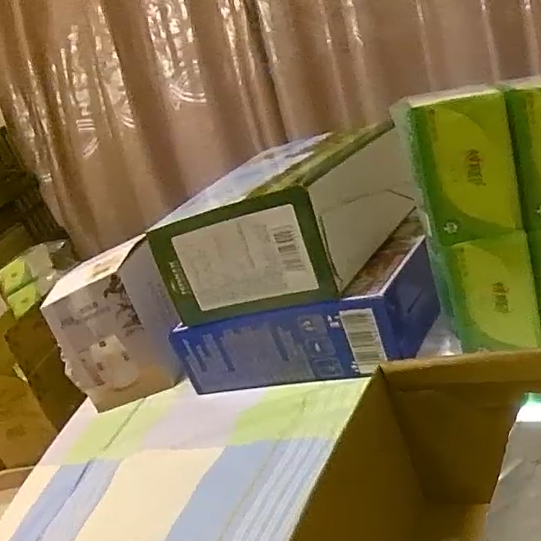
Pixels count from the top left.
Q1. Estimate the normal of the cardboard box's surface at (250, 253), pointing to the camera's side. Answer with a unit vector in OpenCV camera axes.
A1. (-0.45, 0.45, -0.78)

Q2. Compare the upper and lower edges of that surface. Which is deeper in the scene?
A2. Lower

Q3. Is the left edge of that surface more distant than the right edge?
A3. Yes

